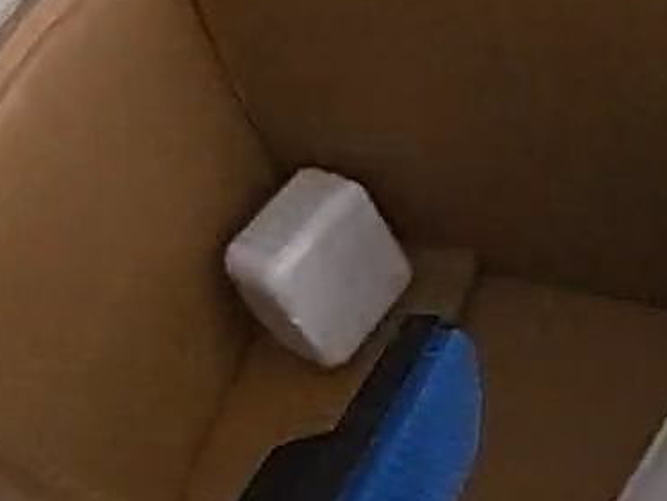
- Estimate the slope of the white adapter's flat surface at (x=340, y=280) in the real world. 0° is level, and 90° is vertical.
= 77 degrees
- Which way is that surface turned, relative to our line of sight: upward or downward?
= downward
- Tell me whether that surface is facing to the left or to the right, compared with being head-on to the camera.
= to the right
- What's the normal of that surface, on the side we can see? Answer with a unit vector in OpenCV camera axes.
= [0.54, 0.36, -0.76]
